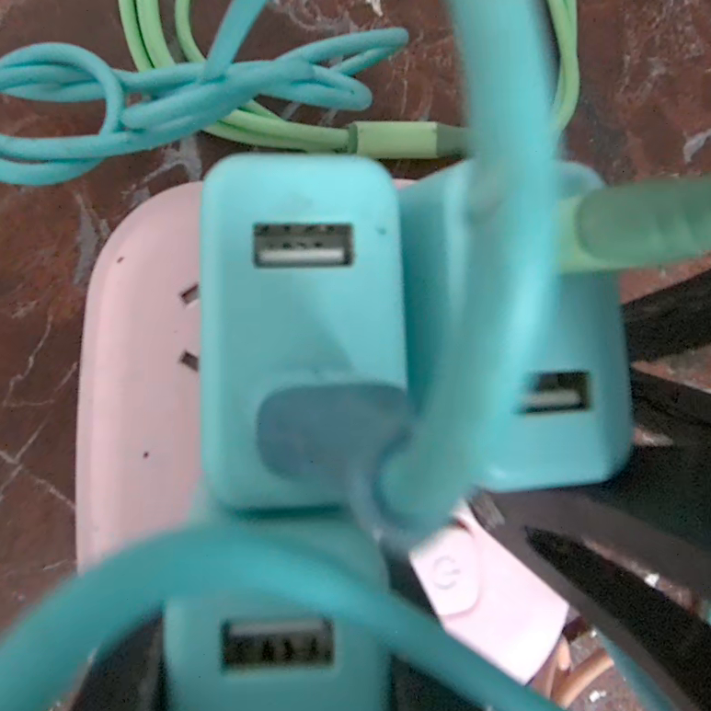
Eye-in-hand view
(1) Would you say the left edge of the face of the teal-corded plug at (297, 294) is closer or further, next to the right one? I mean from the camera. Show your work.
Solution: Normal (right, down, forward): [0.23, 0.03, -0.97]
Result: closer
